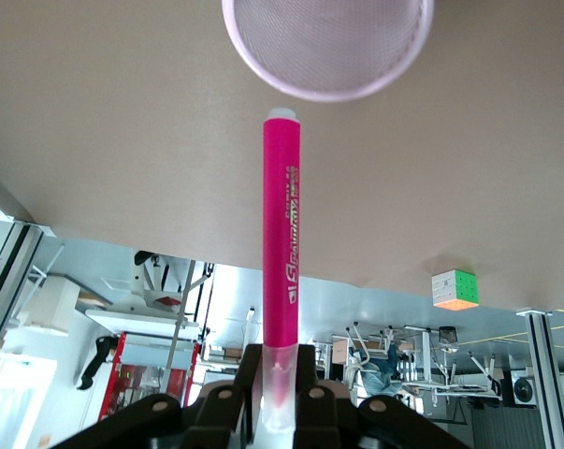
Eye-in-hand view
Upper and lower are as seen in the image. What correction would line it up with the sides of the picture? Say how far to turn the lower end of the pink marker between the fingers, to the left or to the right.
turn it to the right by 1 deg
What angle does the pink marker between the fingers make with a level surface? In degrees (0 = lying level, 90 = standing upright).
63 deg
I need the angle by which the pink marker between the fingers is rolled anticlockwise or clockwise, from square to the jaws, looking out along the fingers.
clockwise by 2 deg
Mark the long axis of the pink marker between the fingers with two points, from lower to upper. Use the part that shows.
278,432 and 283,108
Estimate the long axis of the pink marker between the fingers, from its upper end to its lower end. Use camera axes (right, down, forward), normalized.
x=-0.01, y=1.00, z=0.03
